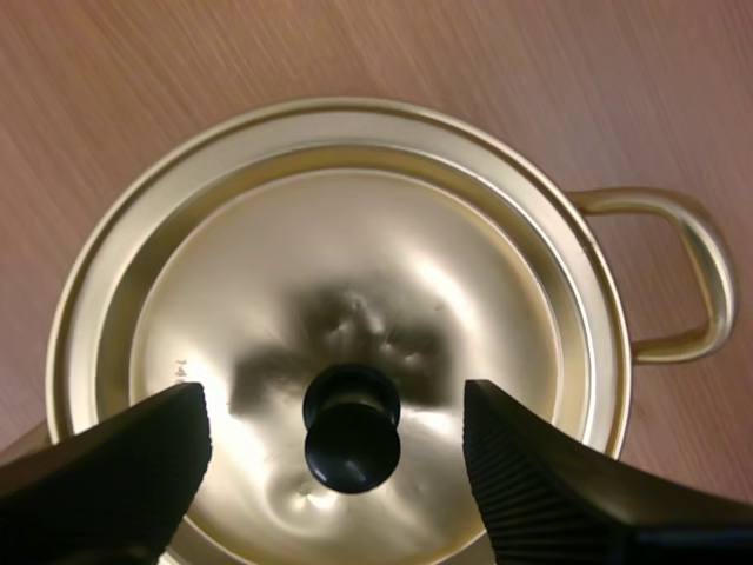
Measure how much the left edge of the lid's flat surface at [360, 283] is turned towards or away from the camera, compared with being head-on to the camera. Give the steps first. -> Normal (right, down, forward): (0.00, 0.08, -1.00)
Result: 2 degrees away from the camera.
